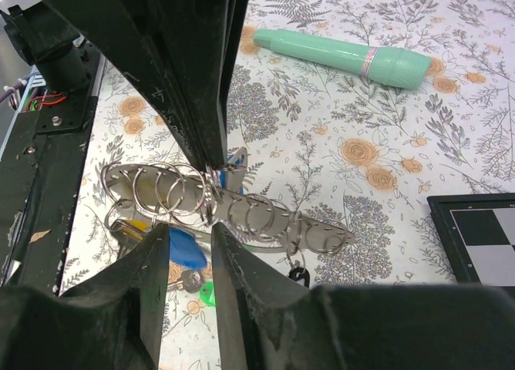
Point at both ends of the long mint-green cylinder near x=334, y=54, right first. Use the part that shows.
x=424, y=76 and x=254, y=34
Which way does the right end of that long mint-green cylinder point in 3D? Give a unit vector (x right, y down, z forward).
x=0.84, y=0.43, z=-0.34
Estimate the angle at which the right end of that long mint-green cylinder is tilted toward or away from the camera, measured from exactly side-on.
18 degrees toward the camera
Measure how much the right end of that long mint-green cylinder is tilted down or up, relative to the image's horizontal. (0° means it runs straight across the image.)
14 degrees down
